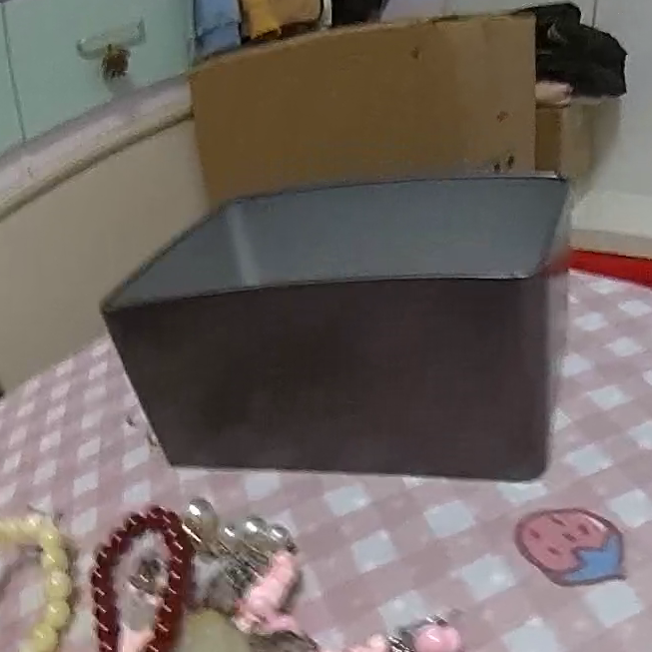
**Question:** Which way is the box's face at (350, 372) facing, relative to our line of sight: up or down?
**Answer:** down

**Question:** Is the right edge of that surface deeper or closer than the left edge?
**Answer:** closer

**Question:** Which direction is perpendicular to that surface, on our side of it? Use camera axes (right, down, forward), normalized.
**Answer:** [-0.35, 0.50, -0.79]

